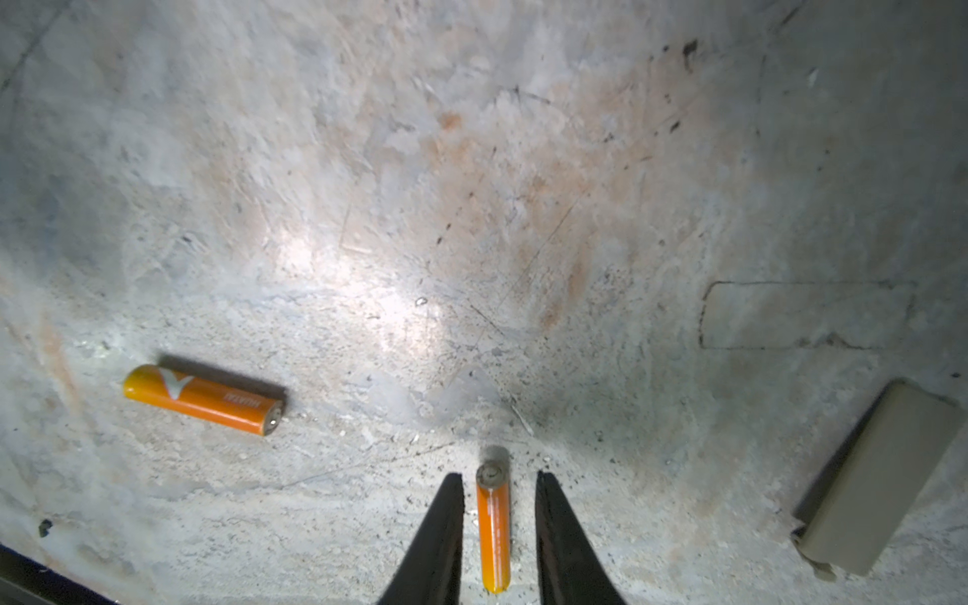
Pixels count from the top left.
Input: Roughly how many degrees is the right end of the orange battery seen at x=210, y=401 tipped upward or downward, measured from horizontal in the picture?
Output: 17 degrees down
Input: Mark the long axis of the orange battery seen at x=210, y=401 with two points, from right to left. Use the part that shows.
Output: x=279, y=422 and x=127, y=377
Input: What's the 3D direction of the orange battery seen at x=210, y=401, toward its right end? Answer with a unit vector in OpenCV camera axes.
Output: (0.96, 0.28, 0.00)
